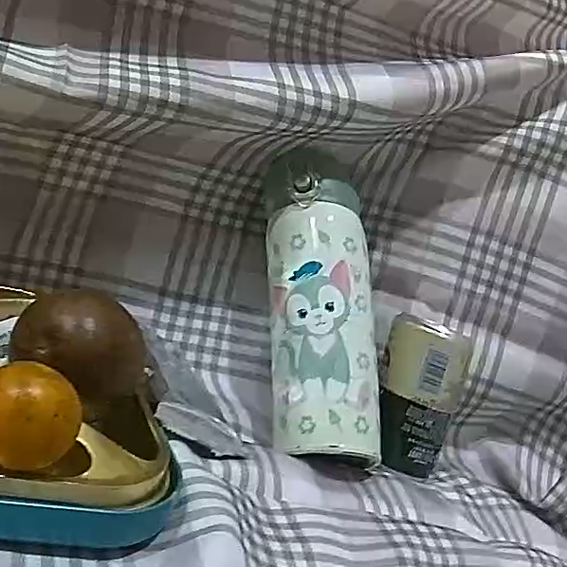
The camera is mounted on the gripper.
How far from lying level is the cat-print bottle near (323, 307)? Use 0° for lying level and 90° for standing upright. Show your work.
Ends: lower (327, 466); upper (306, 149)
Axis, upper to lower (right, down, forward): x=0.03, y=0.91, z=-0.41
Up: x=0.34, y=-0.91, z=-0.21
Result: 47 degrees
